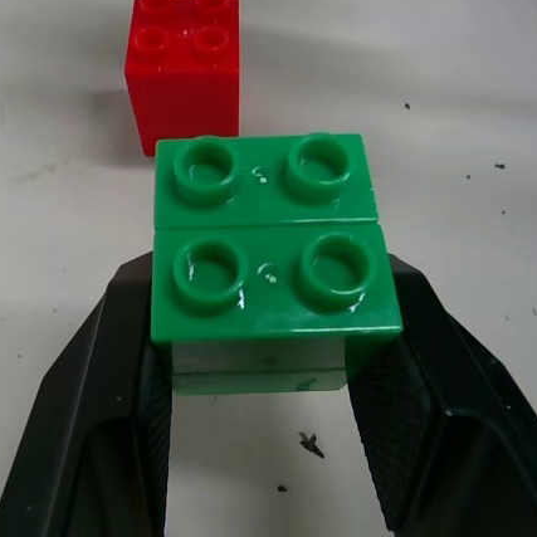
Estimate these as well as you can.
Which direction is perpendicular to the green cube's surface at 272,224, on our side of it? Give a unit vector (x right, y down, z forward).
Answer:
(0.08, -0.43, -0.90)
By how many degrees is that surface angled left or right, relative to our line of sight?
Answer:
right by 5 degrees
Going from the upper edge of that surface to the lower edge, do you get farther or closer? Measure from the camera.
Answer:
closer
